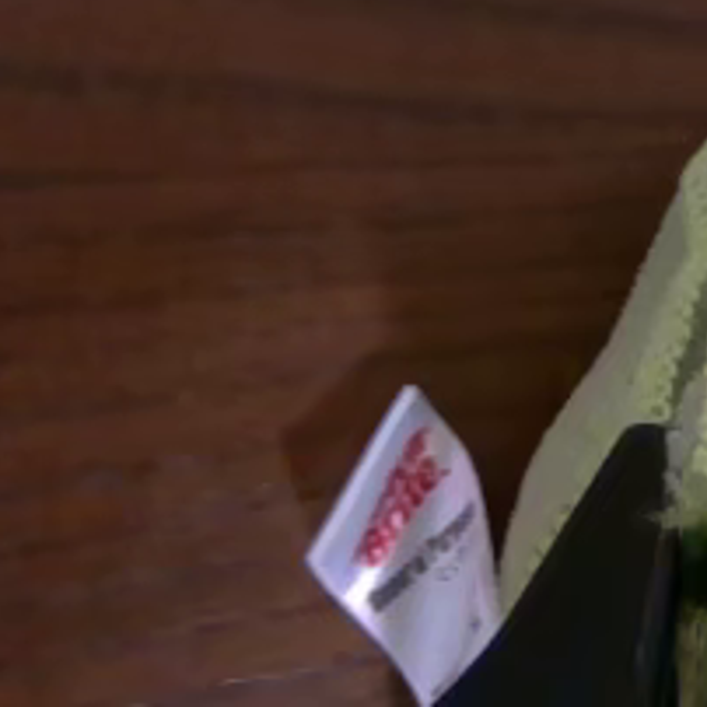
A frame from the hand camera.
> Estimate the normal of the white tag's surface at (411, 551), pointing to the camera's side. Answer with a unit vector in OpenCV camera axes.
(0.19, 0.06, -0.98)
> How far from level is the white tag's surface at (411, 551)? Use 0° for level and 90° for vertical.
1 degree
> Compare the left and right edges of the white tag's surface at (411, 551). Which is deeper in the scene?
right
